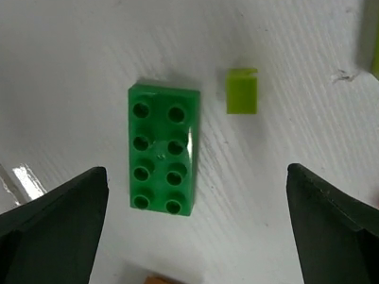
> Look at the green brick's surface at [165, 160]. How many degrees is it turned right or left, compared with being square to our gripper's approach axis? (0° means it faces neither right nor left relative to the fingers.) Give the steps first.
Normal (right, down, forward): x=-0.19, y=0.47, z=-0.86
Fingers: x=0.03, y=-0.80, z=0.60
Result: left by 9 deg
